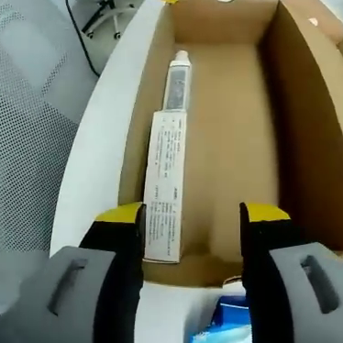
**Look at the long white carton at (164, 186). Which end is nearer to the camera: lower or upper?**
lower

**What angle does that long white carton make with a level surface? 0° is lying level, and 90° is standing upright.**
0°

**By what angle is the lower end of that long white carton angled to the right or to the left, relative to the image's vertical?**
left by 2°

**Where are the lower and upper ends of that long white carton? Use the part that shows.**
(162, 262) and (169, 110)

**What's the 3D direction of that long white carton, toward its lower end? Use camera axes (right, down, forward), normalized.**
[-0.04, 0.97, -0.23]

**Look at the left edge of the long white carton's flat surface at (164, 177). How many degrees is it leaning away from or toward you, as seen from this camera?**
away by 12°

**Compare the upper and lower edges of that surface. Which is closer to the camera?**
lower

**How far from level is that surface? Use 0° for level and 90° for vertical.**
1°

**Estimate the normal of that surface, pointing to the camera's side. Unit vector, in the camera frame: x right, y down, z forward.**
[-0.17, -0.23, -0.96]

